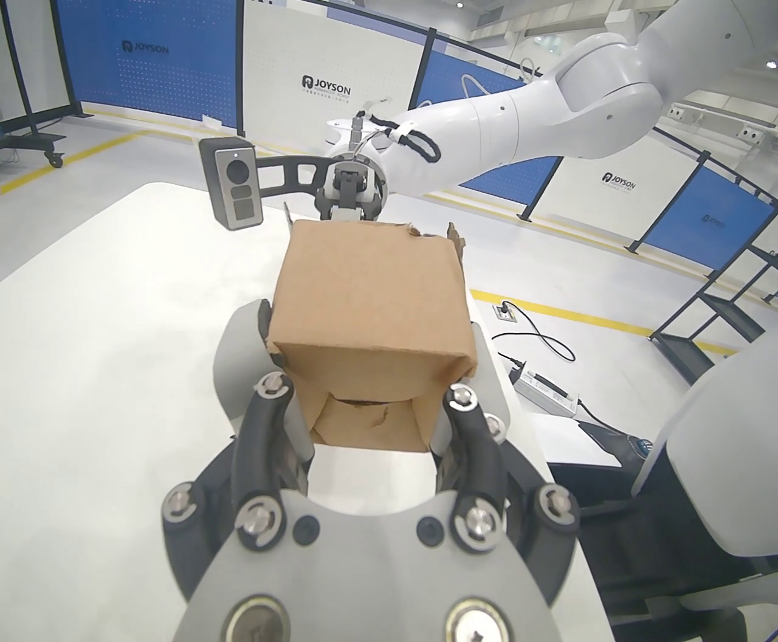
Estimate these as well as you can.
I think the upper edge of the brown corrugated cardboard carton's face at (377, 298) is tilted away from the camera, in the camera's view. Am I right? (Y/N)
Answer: Y
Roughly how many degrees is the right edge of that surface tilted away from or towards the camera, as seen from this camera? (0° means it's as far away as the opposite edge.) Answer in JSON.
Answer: {"direction": "away", "degrees": 7}
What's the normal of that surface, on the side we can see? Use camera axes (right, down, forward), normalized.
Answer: [0.12, -0.58, -0.80]
